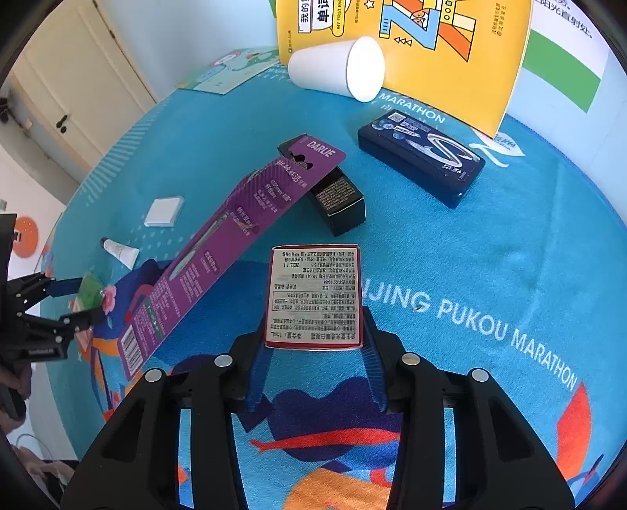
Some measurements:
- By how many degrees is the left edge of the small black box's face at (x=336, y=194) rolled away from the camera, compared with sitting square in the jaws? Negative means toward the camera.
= 10
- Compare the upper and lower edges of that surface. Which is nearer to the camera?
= The lower edge.
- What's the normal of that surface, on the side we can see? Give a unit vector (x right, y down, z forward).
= [-0.19, -0.37, -0.91]
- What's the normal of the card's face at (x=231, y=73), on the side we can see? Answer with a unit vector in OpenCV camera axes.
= [-0.20, -0.39, -0.90]
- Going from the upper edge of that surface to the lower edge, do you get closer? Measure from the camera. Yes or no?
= Yes.
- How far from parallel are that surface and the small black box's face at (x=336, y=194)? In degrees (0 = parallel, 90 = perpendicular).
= 1°.
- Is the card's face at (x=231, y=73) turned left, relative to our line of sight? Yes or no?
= Yes.
